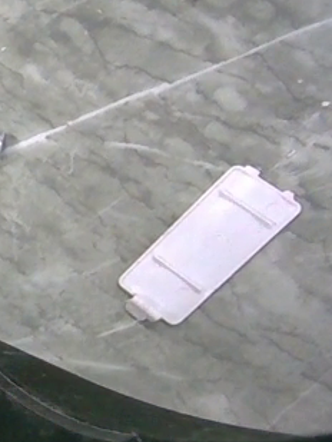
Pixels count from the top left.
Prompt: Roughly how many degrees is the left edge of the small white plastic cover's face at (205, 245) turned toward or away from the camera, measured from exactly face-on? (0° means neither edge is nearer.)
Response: 11 deg toward

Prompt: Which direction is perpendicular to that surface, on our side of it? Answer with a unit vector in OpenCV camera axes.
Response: [0.15, -0.01, -0.99]

